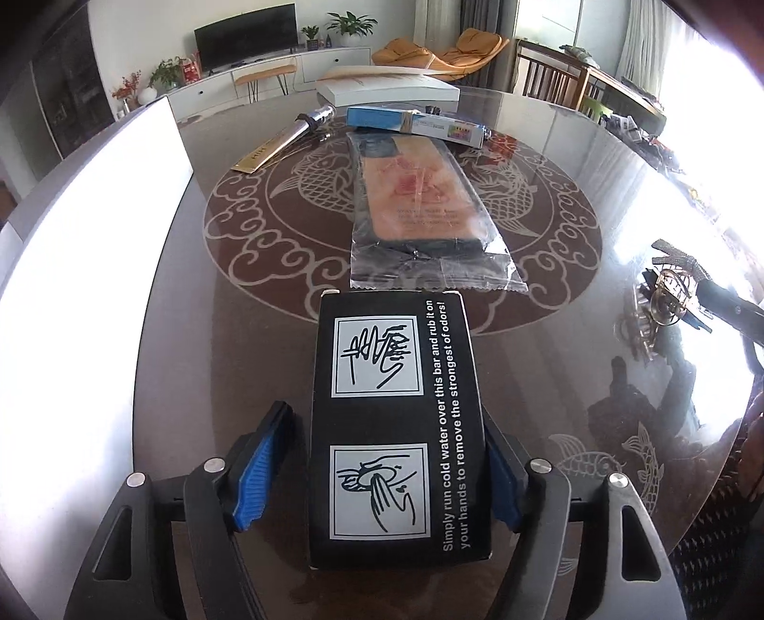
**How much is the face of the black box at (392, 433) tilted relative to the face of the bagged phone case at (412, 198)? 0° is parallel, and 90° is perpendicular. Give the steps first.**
Normal (right, down, forward): (0.02, -0.53, -0.85)
Other normal: (0.05, -0.56, -0.83)
Result: 2 degrees.

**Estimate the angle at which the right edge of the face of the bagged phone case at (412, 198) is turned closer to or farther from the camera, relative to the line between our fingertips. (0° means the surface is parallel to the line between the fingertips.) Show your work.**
Normal (right, down, forward): (0.05, -0.56, -0.83)
Line between the fingertips: (1.00, 0.01, 0.04)
Result: Farther by 1 degree.

